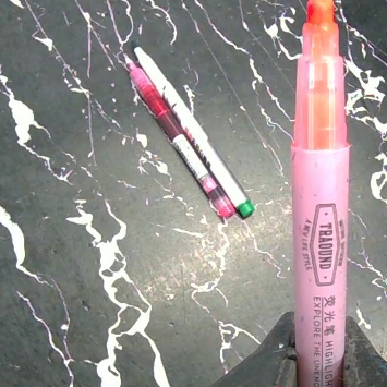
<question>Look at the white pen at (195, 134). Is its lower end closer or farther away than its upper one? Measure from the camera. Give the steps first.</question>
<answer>Ends: lower (249, 215); upper (133, 41)
Axis, upper to lower (right, down, forward): x=0.52, y=0.81, z=-0.27
Result: Closer.</answer>
